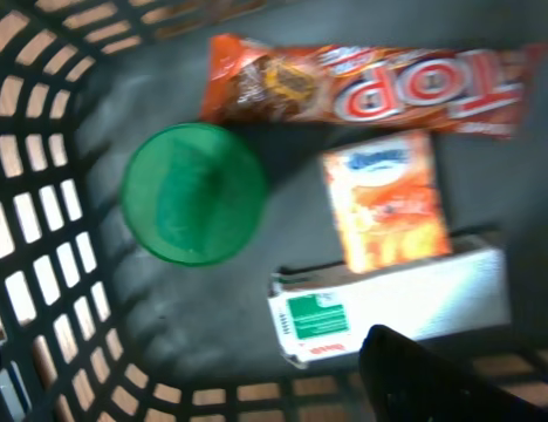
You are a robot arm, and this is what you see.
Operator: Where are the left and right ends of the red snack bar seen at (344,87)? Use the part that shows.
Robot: (204,81) and (530,94)
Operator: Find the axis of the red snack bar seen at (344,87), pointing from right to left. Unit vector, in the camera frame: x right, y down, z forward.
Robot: (-0.99, -0.09, -0.08)
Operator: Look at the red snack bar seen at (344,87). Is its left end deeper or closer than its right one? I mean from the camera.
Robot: closer
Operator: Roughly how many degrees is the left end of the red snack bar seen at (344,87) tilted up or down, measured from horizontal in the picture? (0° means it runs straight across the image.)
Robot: 2° up
